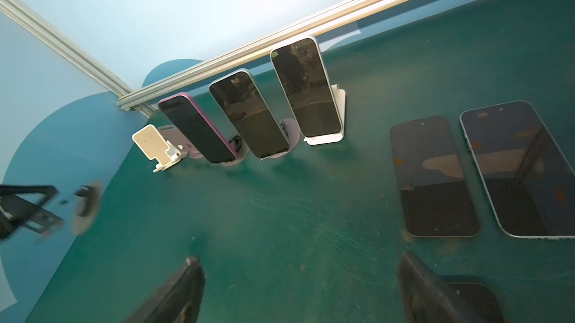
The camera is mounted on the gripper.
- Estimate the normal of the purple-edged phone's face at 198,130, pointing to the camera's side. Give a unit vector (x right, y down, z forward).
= x=-0.22, y=0.76, z=-0.61
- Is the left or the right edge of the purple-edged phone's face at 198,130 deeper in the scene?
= left
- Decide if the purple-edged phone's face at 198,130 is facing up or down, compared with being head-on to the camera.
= down
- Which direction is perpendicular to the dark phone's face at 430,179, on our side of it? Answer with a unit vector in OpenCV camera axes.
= x=-0.46, y=-0.47, z=-0.75
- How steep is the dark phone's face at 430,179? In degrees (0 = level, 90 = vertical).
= 2°
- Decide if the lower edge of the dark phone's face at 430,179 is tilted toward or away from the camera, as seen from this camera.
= toward
